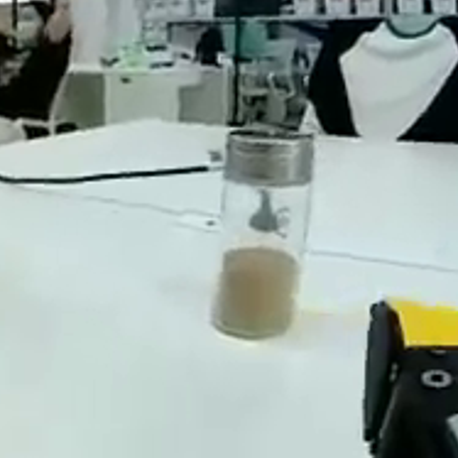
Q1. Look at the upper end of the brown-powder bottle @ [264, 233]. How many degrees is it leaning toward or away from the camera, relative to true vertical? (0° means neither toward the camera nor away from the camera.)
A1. 0°

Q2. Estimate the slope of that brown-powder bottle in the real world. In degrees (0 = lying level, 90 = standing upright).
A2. 88°

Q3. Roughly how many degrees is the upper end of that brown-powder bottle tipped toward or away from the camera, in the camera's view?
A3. Toward the camera by 20°

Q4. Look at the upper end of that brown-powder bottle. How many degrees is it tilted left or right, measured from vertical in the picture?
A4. Right by 8°

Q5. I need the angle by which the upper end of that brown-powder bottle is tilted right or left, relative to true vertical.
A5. Right by 2°

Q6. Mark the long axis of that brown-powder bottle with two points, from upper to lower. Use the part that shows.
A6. [276, 128] and [247, 338]

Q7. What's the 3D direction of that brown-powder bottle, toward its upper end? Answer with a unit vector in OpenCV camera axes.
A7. [0.09, -0.94, -0.33]

